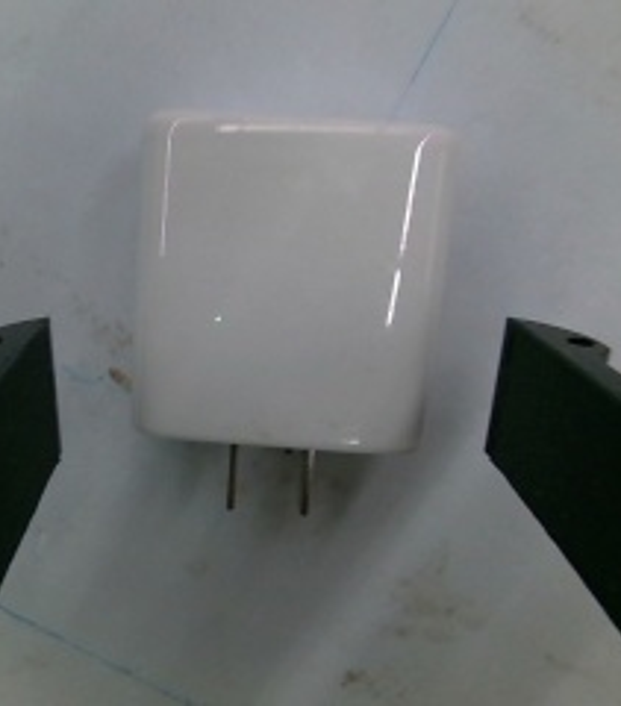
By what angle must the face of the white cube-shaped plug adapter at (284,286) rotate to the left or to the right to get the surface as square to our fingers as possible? turn it right by 3 degrees
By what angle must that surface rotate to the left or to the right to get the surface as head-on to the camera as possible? turn it left by 3 degrees
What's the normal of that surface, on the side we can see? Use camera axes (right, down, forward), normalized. [0.08, 0.14, -0.99]
